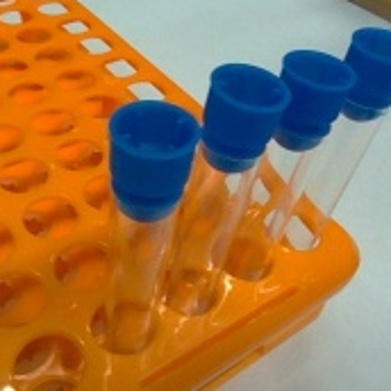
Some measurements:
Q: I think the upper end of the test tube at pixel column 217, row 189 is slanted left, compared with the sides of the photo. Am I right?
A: No
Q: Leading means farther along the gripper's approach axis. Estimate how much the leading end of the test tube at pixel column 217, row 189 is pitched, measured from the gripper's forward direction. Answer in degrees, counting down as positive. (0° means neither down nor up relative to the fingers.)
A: 65
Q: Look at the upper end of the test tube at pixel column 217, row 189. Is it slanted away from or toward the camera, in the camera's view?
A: Toward the camera
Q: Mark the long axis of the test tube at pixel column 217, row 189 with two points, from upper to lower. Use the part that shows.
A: column 255, row 66 and column 179, row 312
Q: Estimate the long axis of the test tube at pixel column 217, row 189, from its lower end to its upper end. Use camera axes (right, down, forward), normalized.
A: (0.18, -0.68, -0.71)
